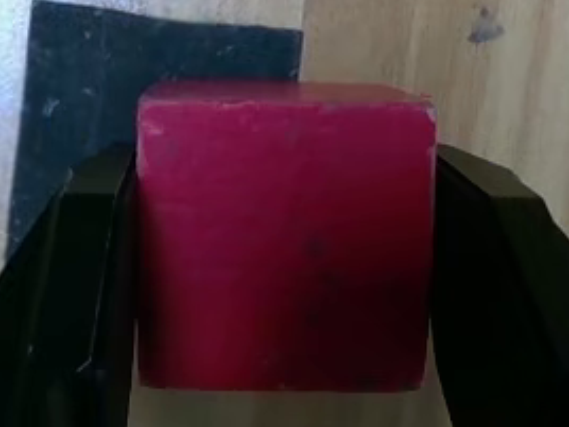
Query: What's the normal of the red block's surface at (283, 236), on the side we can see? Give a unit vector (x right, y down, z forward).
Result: x=0.07, y=0.23, z=-0.97
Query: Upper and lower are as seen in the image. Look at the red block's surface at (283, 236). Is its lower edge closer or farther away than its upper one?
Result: Farther away
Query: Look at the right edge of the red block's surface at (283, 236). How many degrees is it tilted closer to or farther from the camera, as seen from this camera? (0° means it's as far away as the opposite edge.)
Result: Farther from the camera by 4°
